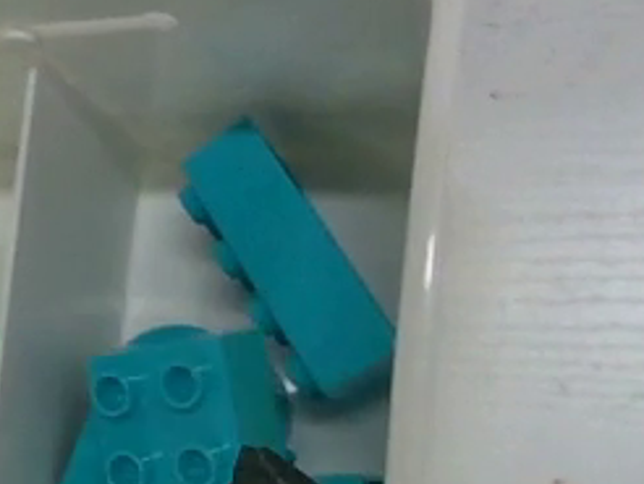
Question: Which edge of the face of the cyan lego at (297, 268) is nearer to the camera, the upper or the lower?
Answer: The lower edge.

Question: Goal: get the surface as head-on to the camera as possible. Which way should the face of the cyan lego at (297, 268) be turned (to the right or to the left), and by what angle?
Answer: Turn it 13 degrees to the right.

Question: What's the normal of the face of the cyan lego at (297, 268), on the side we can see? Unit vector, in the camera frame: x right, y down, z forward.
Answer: (-0.19, -0.22, -0.96)

